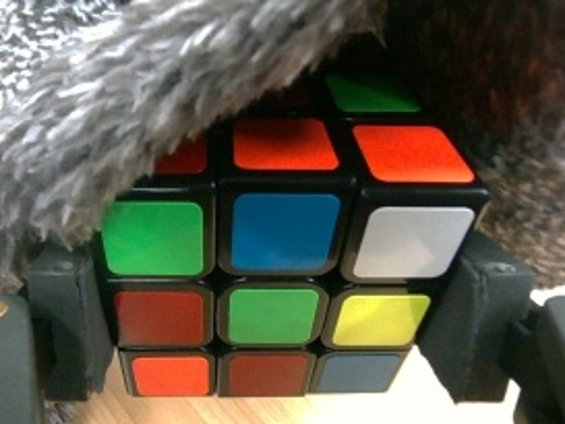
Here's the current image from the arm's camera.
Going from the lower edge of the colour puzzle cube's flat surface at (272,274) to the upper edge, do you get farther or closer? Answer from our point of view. Closer.
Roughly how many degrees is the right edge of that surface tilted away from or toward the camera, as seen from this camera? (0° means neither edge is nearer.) 7 degrees away.
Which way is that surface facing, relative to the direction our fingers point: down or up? Down.
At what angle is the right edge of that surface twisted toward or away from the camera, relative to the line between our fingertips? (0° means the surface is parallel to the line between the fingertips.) 0 degrees.
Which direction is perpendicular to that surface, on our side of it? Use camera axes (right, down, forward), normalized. [0.11, 0.60, -0.79]
